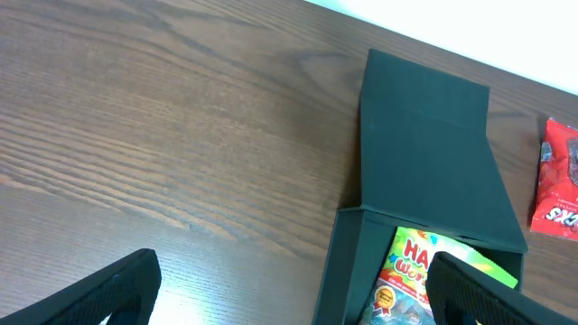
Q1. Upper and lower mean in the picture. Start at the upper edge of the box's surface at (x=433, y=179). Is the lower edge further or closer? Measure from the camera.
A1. closer

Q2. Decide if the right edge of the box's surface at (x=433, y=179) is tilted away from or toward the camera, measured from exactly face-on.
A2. away

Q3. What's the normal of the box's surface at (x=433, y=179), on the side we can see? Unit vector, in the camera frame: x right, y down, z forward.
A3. (0.23, -0.58, -0.78)

